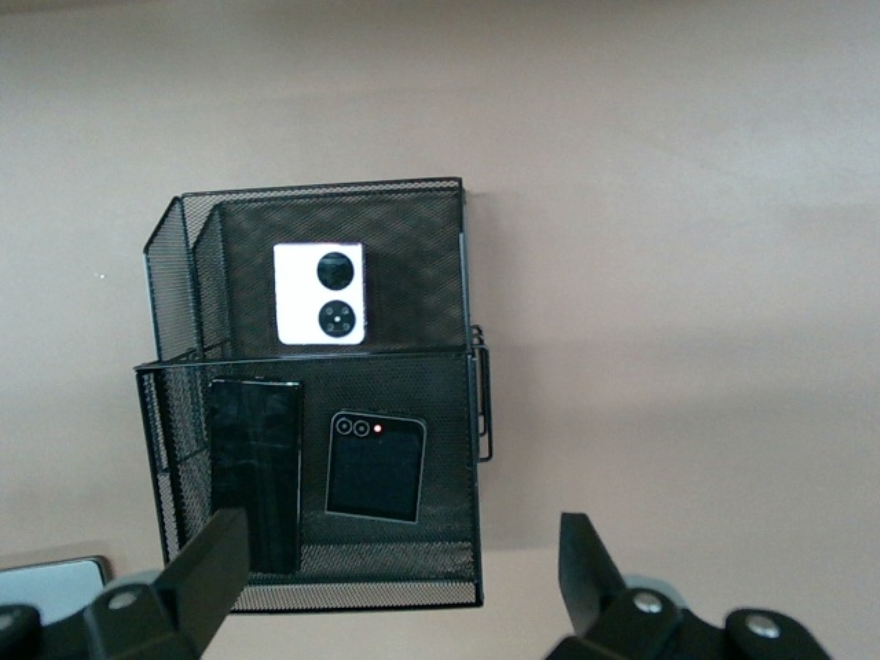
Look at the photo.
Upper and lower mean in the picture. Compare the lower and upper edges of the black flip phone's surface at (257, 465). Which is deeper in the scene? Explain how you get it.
Normal (right, down, forward): x=-0.02, y=0.13, z=-0.99
Result: The lower edge
